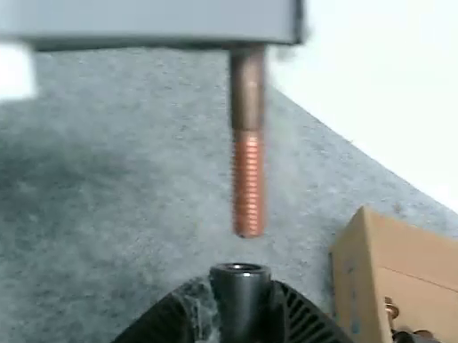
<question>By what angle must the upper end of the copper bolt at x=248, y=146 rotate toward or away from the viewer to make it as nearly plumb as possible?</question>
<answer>turn it 23 degrees toward the viewer</answer>
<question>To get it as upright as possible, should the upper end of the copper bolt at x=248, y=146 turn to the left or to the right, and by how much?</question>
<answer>turn it 26 degrees to the right</answer>
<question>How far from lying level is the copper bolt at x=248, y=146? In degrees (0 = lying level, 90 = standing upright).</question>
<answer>57 degrees</answer>
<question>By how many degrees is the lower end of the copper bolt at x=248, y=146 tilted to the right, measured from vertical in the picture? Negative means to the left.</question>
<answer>1</answer>
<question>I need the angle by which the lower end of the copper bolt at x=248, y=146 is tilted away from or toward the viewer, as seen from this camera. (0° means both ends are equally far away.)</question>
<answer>7 degrees away from the viewer</answer>
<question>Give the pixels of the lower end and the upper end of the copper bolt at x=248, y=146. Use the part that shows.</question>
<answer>x=249, y=237 and x=246, y=46</answer>
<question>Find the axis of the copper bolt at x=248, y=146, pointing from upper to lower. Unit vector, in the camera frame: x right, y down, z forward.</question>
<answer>[0.03, 0.99, 0.17]</answer>
